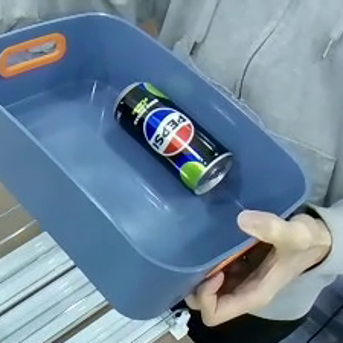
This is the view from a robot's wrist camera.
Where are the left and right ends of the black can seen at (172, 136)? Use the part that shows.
(121, 94) and (222, 180)
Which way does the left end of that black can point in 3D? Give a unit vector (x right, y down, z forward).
x=-0.70, y=-0.64, z=0.32
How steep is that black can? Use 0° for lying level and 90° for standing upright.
4°
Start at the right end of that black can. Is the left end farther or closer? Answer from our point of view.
farther
